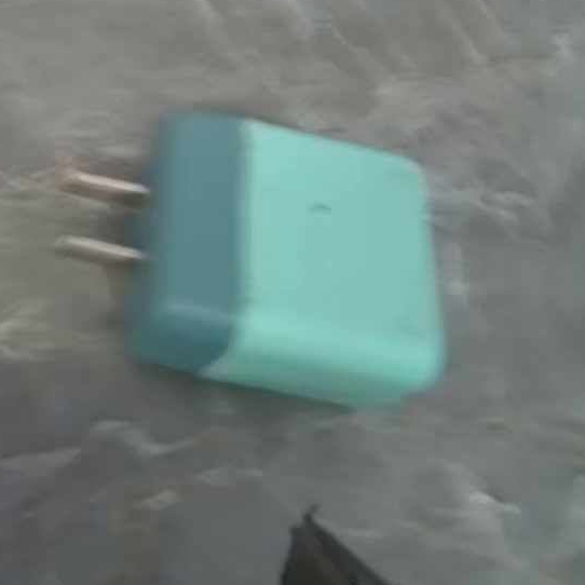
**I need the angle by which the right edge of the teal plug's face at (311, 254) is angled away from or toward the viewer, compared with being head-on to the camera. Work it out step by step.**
Normal (right, down, forward): [0.40, -0.31, -0.86]
Result: 26 deg away

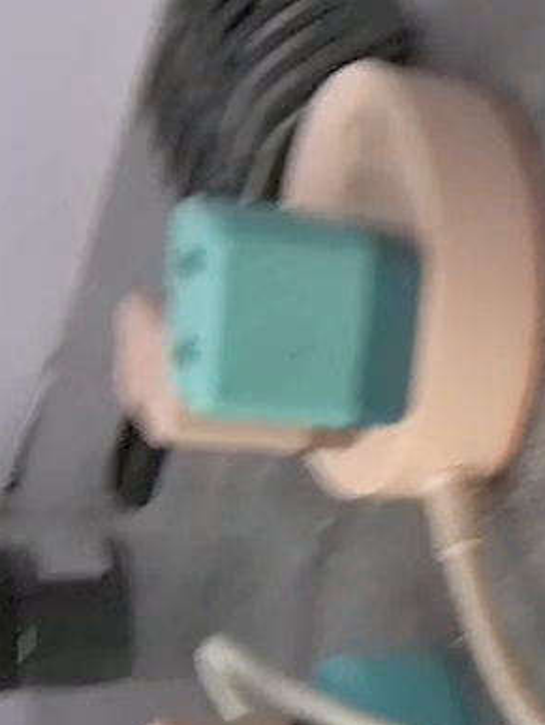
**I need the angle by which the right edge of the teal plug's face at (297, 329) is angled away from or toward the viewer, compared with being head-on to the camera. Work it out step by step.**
Normal (right, down, forward): [0.31, 0.24, -0.92]
Result: 20 deg away

